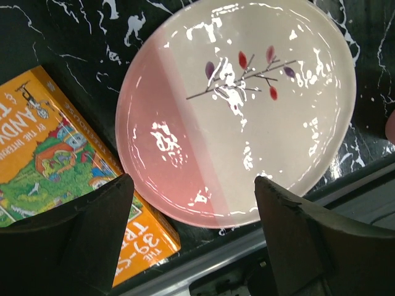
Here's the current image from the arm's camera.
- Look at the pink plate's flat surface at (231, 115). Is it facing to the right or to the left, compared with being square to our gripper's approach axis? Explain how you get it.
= Normal (right, down, forward): [0.21, 0.45, -0.87]
Fingers: [0.01, -0.76, 0.66]
Result: To the right
